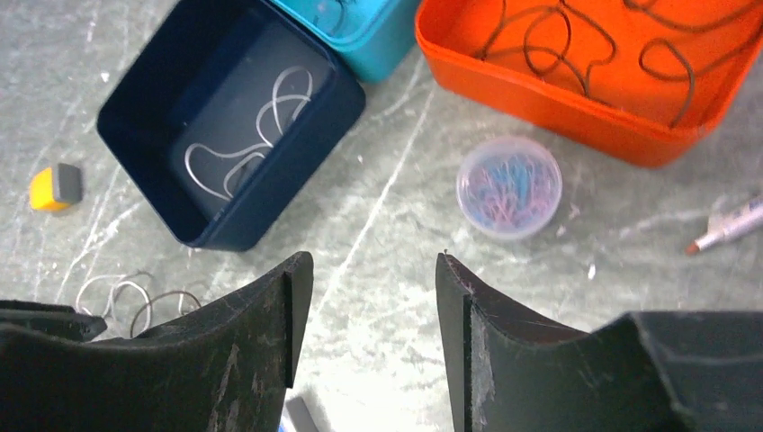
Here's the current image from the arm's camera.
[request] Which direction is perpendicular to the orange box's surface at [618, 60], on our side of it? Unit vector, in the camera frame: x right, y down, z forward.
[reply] x=-0.37, y=-0.13, z=-0.92
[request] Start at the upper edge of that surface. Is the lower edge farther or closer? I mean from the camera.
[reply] Closer.
